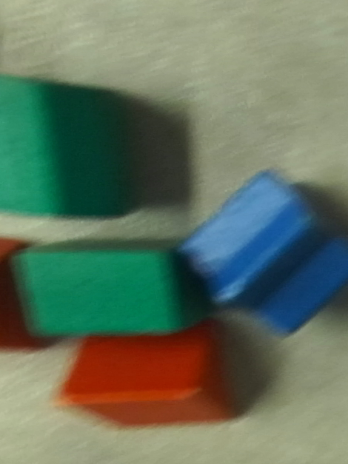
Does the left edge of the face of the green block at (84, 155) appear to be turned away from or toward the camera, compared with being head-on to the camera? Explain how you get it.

Normal (right, down, forward): x=0.84, y=-0.04, z=-0.54
Result: toward

